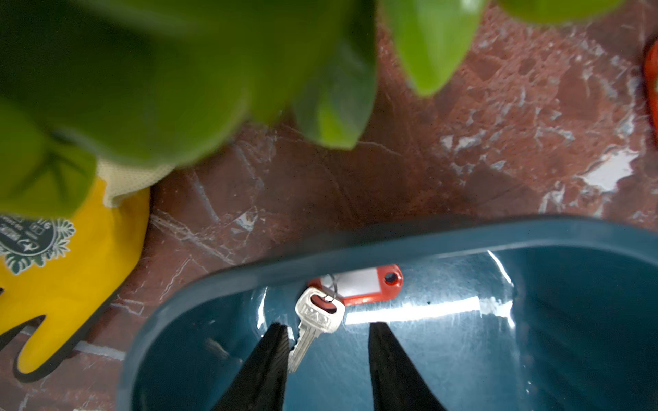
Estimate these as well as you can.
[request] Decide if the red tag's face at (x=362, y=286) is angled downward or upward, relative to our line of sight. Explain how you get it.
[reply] Normal (right, down, forward): [-0.12, 0.23, -0.97]
Result: downward
